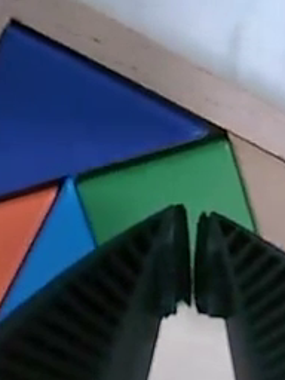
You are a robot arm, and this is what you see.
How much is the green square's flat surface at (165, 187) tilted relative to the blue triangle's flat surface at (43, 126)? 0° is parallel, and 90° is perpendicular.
1°.
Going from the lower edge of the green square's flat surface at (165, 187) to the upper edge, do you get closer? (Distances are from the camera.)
Yes.
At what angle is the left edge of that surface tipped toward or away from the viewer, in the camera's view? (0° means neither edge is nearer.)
3° away from the viewer.
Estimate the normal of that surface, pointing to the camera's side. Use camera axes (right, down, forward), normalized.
[-0.09, 0.33, -0.94]
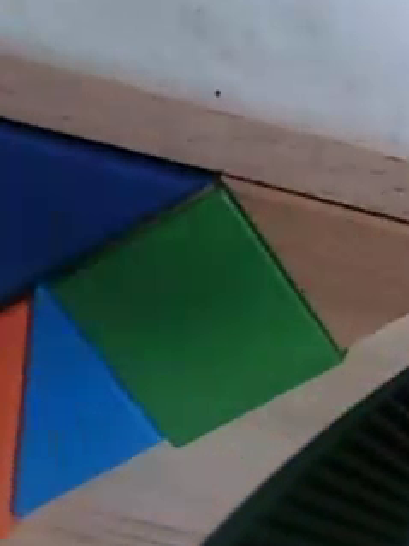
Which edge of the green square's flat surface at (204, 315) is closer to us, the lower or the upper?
The upper edge.
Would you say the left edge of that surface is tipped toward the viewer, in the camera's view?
No.
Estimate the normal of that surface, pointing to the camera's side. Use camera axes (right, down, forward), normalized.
[-0.30, 0.36, -0.88]
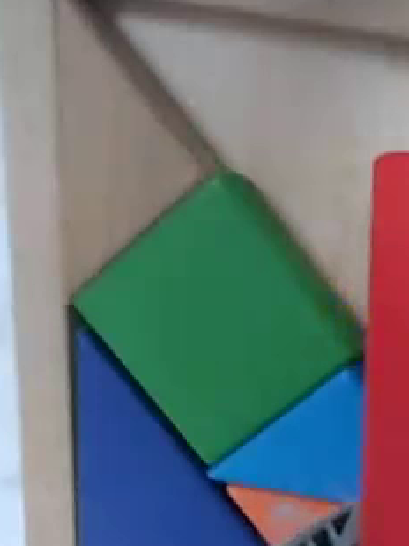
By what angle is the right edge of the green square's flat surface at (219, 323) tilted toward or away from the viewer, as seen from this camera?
21° toward the viewer.
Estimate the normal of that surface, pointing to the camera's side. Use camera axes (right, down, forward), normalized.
[-0.37, 0.15, -0.92]
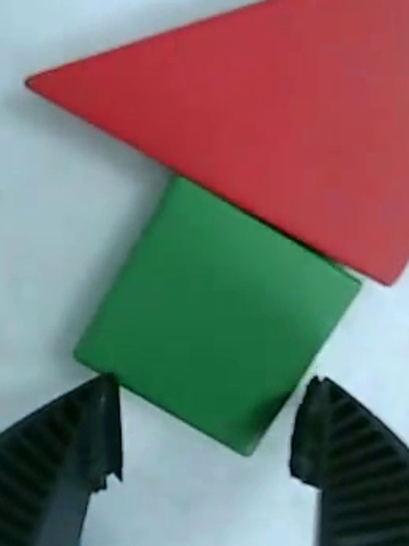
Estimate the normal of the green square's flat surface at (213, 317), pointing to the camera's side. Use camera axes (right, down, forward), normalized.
[0.02, 0.16, -0.99]
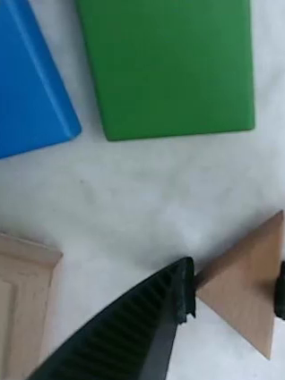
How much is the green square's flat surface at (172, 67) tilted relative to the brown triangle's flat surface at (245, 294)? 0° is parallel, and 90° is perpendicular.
3°.
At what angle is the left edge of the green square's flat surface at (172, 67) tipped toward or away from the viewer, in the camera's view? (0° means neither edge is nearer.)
6° away from the viewer.
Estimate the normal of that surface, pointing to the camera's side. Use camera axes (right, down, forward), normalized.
[-0.17, 0.41, -0.90]
